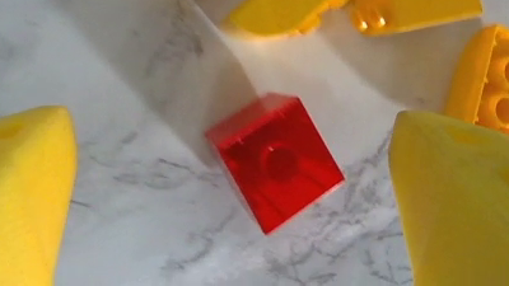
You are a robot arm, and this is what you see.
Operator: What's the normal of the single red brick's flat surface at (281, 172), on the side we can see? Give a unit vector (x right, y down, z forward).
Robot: (0.20, 0.05, -0.98)
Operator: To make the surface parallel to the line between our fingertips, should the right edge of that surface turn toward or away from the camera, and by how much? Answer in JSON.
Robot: {"turn": "toward", "degrees": 10}
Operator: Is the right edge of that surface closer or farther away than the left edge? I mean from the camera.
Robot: farther away
